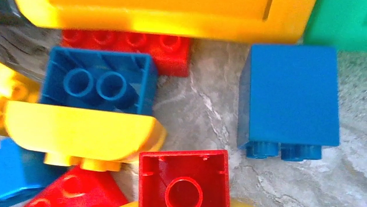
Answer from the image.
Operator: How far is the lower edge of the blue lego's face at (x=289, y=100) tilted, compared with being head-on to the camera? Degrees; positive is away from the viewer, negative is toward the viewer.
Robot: -17
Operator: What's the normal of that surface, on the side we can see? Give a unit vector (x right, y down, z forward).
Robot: x=-0.08, y=-0.28, z=-0.96
